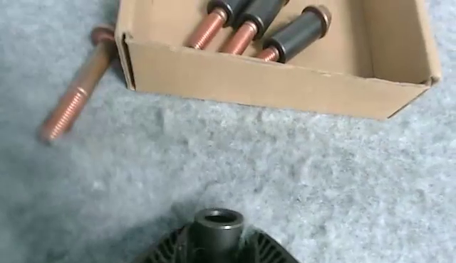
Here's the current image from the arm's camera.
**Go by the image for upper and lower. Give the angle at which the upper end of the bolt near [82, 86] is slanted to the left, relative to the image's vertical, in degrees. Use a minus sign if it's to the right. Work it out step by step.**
Ends: upper [116, 31]; lower [47, 142]
Result: -32

